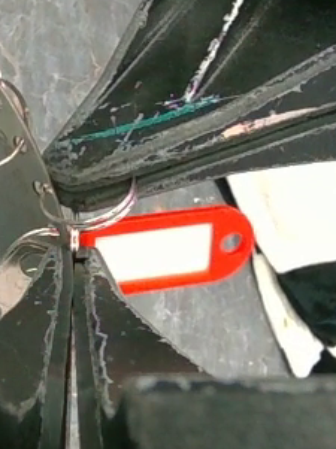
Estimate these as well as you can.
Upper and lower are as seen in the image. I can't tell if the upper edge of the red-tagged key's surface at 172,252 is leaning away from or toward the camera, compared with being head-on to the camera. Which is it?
Toward the camera.
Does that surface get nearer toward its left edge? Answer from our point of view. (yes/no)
Yes.
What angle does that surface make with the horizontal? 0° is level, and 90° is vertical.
44°.
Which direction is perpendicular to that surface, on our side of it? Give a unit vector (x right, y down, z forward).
x=0.33, y=0.48, z=-0.81
